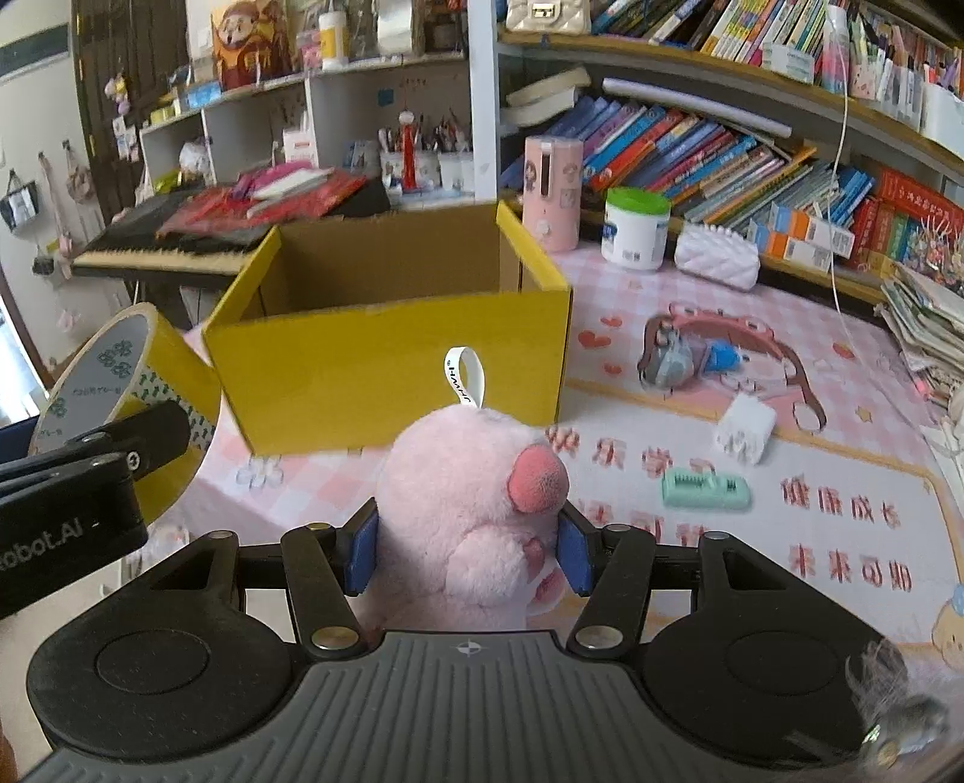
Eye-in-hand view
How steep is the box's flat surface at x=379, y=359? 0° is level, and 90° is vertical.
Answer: 90 deg
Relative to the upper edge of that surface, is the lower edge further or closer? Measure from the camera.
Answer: Further
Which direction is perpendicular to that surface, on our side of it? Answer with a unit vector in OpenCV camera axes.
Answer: (0.17, 0.63, -0.76)
